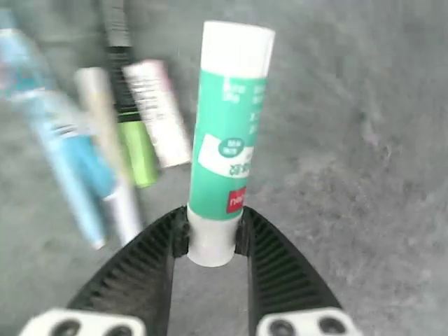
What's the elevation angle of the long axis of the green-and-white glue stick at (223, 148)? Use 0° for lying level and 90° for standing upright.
14 degrees
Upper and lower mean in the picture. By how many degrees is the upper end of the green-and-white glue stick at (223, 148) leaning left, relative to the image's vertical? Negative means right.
-7
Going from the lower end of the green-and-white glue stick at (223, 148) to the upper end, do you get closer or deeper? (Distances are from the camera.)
Closer
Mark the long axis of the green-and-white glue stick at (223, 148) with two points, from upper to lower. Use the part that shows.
(238, 23) and (207, 266)
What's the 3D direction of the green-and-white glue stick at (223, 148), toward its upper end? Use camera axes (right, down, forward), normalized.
[0.12, -0.86, -0.50]
